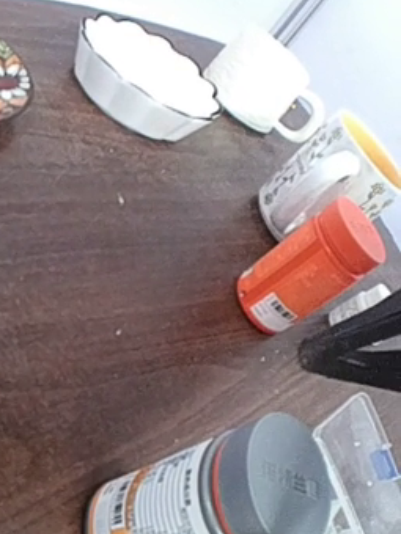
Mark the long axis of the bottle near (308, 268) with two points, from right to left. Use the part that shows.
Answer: (371, 222) and (245, 313)
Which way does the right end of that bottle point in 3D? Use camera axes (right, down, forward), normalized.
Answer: (0.65, -0.52, -0.55)
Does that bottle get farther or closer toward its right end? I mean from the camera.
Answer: closer
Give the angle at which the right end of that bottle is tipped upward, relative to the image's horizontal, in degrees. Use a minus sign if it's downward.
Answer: 36
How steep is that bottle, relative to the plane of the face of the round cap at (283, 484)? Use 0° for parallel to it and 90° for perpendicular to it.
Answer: 88°
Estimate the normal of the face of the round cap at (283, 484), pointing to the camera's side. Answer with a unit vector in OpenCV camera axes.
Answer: (0.62, -0.55, -0.56)
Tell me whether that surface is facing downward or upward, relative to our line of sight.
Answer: upward
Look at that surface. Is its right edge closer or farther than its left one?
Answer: farther
